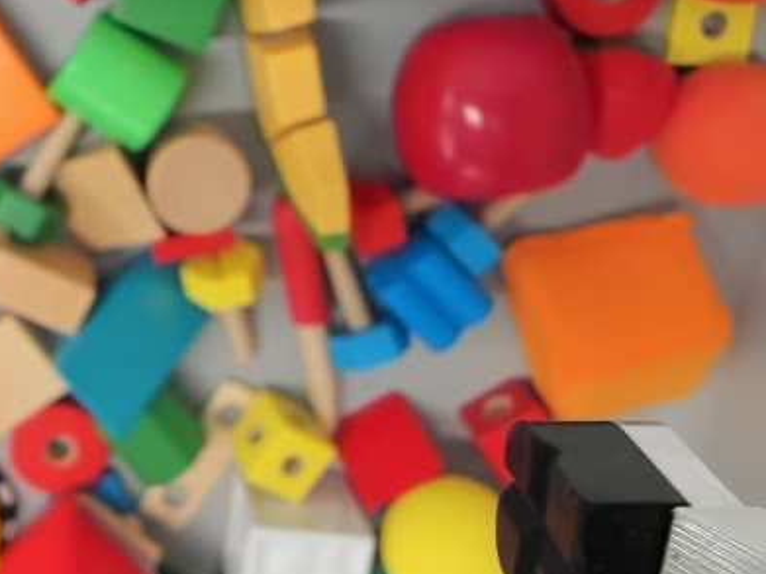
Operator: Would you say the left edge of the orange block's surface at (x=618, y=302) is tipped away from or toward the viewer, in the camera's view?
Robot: Toward the viewer
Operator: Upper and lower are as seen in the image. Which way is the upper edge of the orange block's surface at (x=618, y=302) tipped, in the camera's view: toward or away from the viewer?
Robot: Away from the viewer
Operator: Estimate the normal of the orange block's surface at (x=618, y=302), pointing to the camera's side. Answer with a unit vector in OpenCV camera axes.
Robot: (0.29, -0.27, -0.92)
